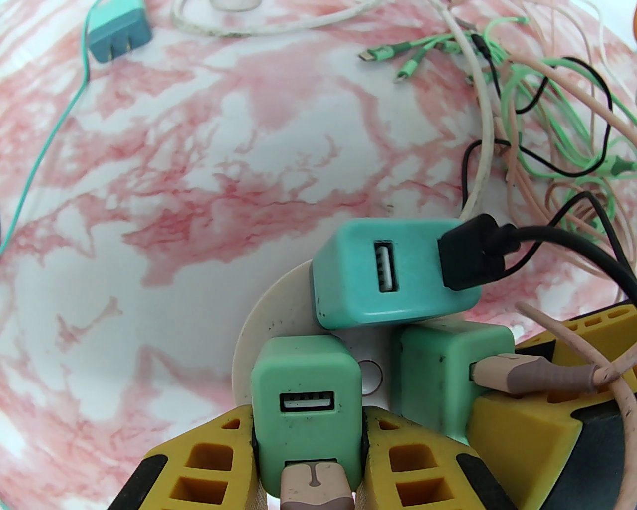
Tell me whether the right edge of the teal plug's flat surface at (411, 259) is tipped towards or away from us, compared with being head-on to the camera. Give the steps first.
Normal (right, down, forward): [0.14, -0.20, -0.97]
Result: Away.
